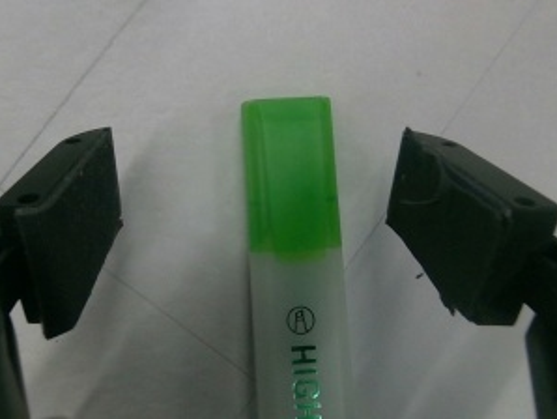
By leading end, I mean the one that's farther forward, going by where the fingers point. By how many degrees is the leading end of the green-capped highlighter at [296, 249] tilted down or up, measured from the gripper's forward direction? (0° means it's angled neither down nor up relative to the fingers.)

Up by 70°.

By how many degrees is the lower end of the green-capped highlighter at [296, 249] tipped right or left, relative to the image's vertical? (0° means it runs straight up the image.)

Right by 4°.

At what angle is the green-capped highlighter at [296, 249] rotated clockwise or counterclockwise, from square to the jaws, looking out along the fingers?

Counterclockwise by 4°.

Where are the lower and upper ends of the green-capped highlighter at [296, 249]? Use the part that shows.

[309, 418] and [284, 97]

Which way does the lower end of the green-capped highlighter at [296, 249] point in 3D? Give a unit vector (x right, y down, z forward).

x=0.07, y=1.00, z=0.00

